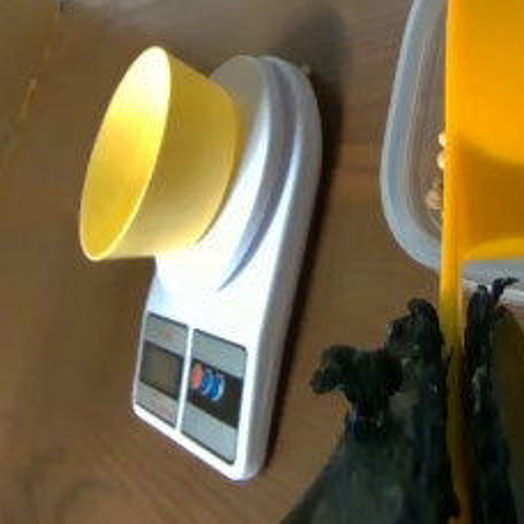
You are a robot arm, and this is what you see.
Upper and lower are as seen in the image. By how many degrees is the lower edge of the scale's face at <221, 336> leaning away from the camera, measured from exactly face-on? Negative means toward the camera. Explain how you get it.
Normal (right, down, forward): x=-0.88, y=-0.07, z=-0.48
Result: -4

